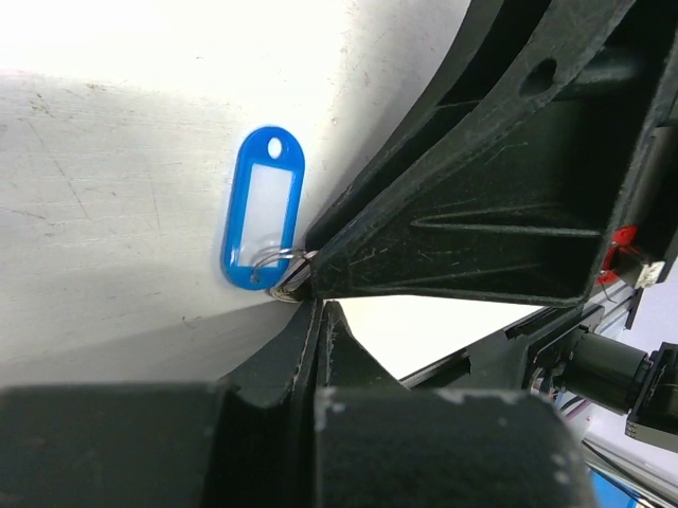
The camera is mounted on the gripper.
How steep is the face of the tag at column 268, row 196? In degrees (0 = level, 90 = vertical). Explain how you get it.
Normal (right, down, forward): x=0.67, y=0.27, z=-0.69
Up: x=0.68, y=0.26, z=-0.68
Result: 1°

